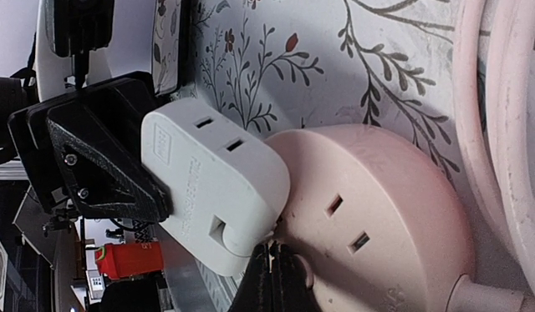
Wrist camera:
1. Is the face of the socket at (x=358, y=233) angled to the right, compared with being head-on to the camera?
No
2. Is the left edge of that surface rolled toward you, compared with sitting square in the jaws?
No
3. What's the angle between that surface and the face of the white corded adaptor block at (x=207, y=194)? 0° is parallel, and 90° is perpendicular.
26°
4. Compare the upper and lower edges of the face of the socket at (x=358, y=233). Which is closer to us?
Upper
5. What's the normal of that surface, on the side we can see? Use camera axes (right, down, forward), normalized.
[-0.82, 0.13, -0.56]
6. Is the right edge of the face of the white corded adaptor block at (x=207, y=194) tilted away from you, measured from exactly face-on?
No
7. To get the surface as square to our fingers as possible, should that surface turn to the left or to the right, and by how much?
Turn it right by 31°
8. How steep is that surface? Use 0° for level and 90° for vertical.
31°
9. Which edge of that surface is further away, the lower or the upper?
Lower
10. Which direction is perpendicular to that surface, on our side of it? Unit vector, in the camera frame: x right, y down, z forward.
[-0.52, 0.40, -0.76]
